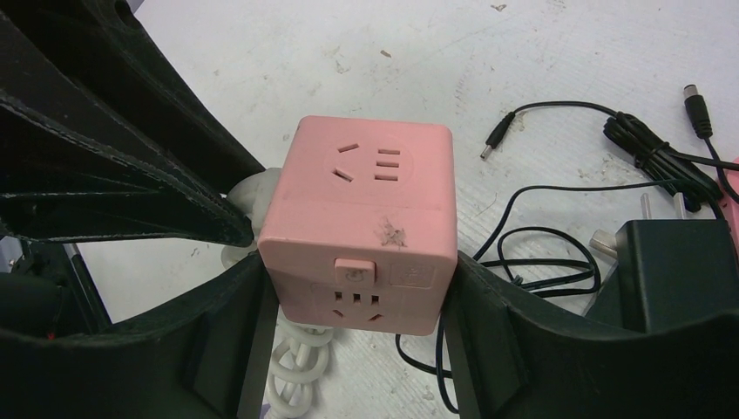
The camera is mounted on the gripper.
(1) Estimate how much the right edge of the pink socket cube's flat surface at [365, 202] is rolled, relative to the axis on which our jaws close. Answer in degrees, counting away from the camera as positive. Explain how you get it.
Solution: Normal (right, down, forward): x=0.00, y=-0.64, z=-0.77
Line between the fingertips: x=1.00, y=0.00, z=0.01
Result: -1
